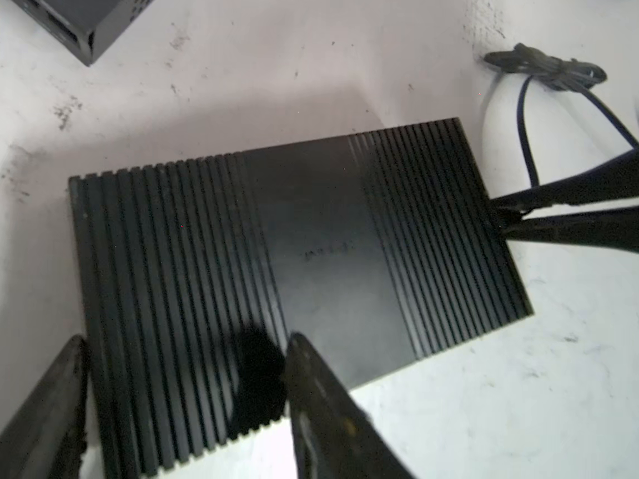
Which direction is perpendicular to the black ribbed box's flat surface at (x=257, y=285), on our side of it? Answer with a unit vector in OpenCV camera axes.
x=0.56, y=-0.13, z=-0.82
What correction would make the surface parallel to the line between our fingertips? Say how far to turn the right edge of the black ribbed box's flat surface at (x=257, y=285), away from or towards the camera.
Turn it 15 degrees towards the camera.
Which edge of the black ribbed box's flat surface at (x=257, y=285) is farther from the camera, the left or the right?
The right edge.
